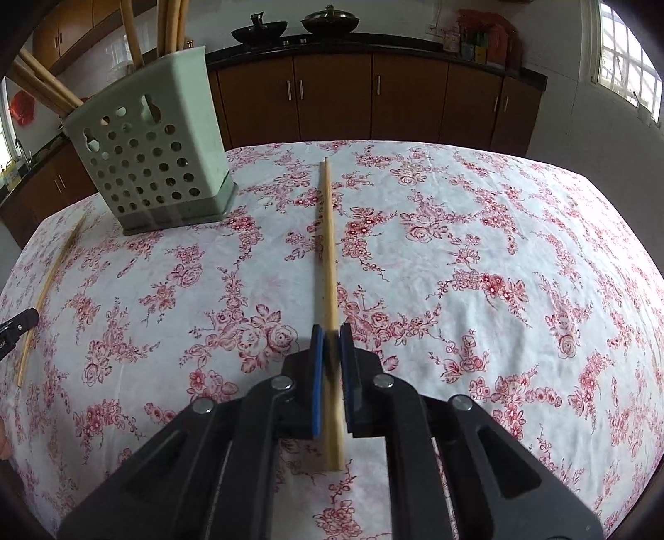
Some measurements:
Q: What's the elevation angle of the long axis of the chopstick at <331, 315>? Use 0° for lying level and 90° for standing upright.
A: 0°
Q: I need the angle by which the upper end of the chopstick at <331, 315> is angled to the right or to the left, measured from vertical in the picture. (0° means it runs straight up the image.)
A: left by 1°
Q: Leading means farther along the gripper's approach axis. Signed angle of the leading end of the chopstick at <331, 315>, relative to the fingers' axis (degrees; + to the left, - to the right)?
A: 2
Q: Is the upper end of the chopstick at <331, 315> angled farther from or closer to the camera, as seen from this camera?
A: farther
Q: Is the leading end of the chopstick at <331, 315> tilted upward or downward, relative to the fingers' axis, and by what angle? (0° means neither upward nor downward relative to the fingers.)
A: up by 36°
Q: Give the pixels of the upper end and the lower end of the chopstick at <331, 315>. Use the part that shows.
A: <327, 158> and <335, 470>
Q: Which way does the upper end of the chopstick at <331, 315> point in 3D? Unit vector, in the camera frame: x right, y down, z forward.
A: [-0.02, -0.77, 0.64]
